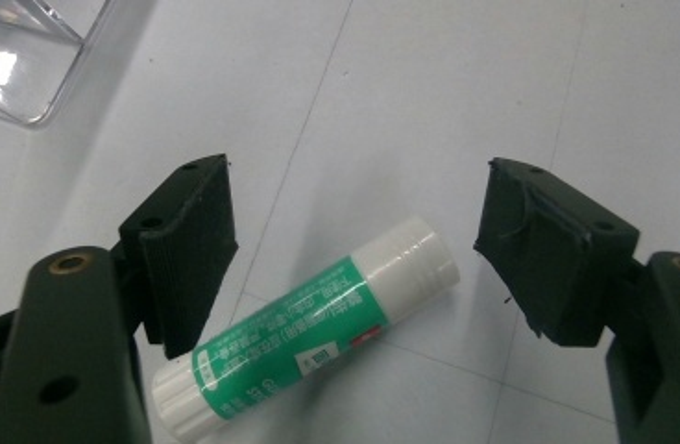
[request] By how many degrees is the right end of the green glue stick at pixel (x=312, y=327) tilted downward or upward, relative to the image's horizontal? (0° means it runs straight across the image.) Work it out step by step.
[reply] Ends: right (x=444, y=245); left (x=161, y=419)
Result: 32° upward
